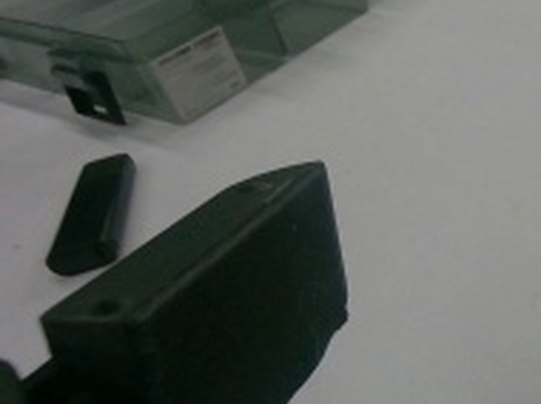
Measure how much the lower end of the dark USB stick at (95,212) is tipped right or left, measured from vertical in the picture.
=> 20° left
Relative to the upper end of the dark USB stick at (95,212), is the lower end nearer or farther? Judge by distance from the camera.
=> nearer
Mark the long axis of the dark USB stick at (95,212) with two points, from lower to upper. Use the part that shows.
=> (73,274) and (117,152)
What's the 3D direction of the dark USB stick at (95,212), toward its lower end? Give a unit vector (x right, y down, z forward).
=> x=0.00, y=0.58, z=-0.81
